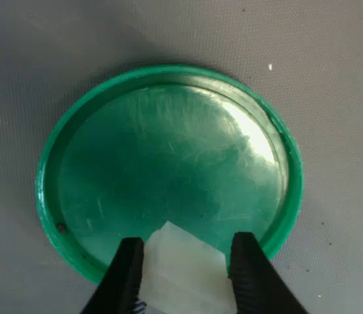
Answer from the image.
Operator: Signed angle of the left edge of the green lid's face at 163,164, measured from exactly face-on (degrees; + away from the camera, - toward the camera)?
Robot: -3
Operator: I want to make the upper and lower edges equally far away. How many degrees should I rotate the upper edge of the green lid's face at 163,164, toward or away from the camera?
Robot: Turn it 24 deg away from the camera.
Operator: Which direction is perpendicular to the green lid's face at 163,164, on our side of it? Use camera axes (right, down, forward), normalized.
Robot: (0.08, 0.38, -0.92)
